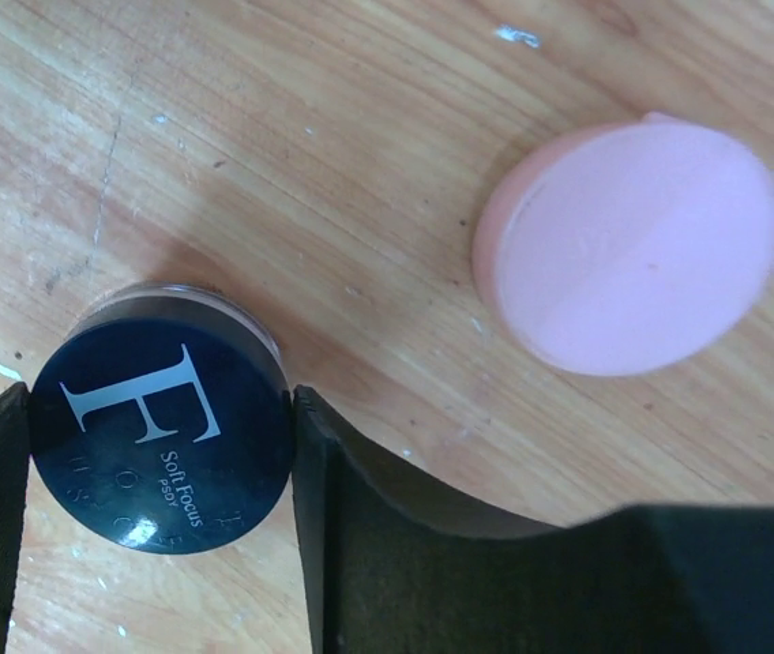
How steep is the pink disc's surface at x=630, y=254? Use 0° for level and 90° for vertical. 1°
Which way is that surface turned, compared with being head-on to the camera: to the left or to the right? to the right
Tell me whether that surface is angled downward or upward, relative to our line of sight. downward
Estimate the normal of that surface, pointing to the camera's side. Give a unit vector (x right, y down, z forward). x=0.17, y=0.35, z=-0.92
